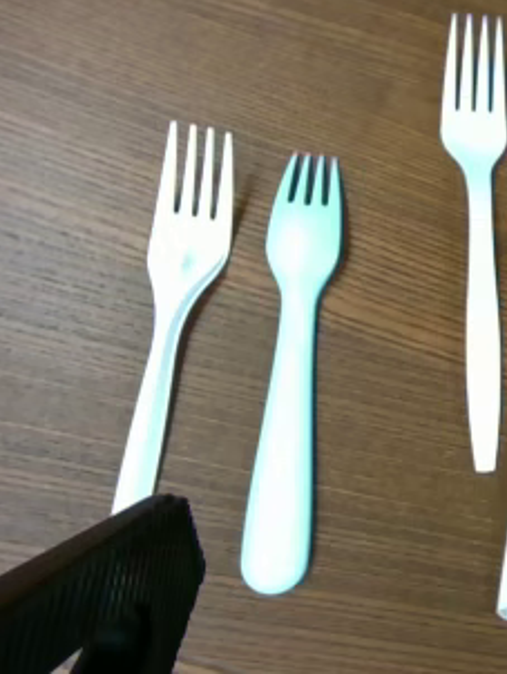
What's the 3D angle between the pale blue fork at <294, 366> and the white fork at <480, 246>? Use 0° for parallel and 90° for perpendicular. 6 deg
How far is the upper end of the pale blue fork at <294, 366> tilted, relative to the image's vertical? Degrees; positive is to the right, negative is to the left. 6
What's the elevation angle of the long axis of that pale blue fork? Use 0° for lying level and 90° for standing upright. 3 deg
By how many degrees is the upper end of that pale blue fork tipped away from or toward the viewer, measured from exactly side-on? 1 deg away
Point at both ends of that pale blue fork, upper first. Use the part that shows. <315, 156> and <272, 594>
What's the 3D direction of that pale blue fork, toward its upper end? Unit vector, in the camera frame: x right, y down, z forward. [0.09, -1.00, 0.04]
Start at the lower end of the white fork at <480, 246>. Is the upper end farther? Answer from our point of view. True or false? true
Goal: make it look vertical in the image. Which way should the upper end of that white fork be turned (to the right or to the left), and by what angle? turn it 2 deg right
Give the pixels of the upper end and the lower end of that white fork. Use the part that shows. <472, 16> and <487, 472>
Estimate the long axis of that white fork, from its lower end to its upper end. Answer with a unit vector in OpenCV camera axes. [0.01, -0.99, 0.11]
